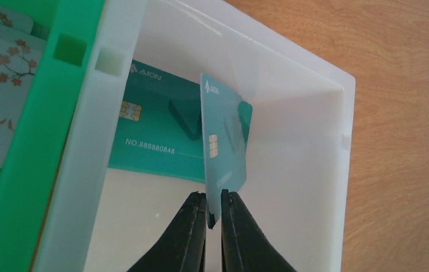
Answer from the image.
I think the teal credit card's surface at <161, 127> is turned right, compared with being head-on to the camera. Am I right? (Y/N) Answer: Y
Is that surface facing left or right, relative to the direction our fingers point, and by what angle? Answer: Right by 36°
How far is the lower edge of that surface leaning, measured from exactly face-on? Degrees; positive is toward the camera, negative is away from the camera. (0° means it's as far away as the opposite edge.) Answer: -1
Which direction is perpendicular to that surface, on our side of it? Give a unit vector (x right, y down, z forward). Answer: x=0.53, y=0.03, z=-0.84
